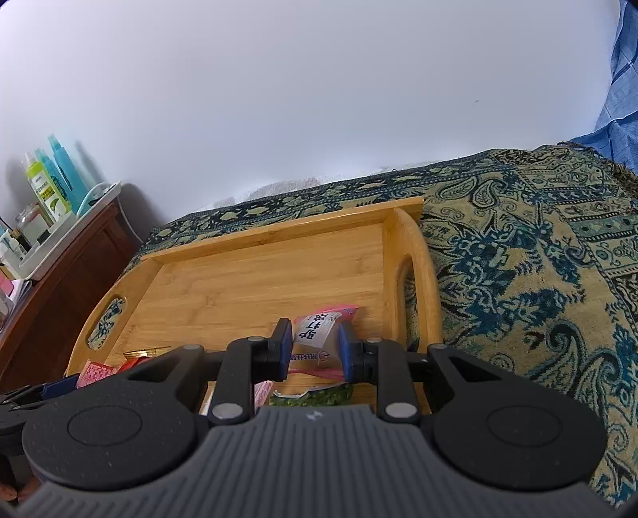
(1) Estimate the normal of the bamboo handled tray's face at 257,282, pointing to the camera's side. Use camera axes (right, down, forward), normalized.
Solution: (-0.32, -0.72, -0.61)
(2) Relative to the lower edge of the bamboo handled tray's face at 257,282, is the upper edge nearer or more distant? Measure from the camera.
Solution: more distant
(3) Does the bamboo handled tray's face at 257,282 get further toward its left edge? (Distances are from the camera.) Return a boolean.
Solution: true
